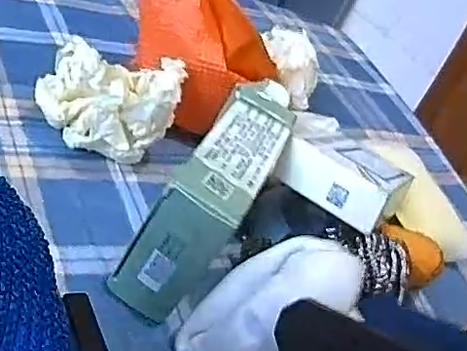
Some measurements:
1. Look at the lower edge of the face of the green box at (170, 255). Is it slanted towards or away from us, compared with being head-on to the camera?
away
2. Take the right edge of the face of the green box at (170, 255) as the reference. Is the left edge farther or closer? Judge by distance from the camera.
farther
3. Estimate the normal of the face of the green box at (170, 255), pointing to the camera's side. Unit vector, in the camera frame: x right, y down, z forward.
x=-0.25, y=0.47, z=-0.85
